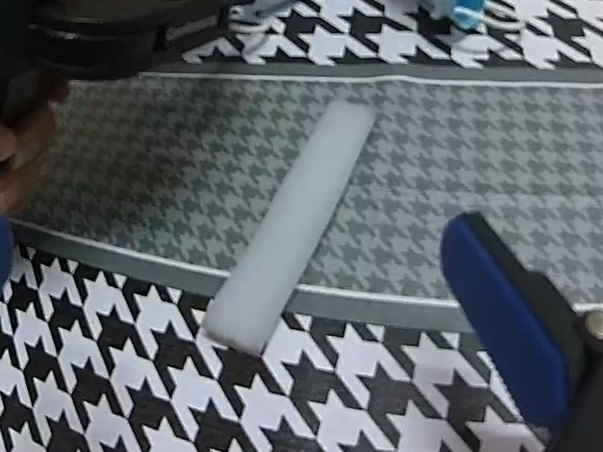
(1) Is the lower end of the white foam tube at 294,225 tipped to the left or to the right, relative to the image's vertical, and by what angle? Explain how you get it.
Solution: Ends: lower 226,347; upper 355,100
Result: 28° left
